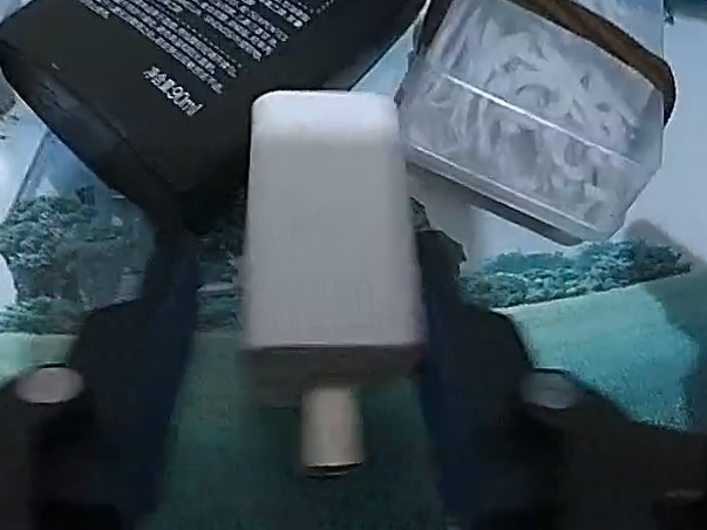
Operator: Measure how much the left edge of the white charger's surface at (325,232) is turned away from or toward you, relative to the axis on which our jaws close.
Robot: Toward by 1 degree
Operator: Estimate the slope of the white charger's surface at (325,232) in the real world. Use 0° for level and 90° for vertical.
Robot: 5 degrees
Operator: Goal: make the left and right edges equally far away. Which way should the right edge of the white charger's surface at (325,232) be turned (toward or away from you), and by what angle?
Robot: Turn it toward me by 5 degrees
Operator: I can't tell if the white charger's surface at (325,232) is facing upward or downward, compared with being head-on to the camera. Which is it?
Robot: Up
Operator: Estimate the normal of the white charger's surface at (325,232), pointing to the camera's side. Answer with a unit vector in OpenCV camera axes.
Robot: [0.10, -0.41, -0.90]
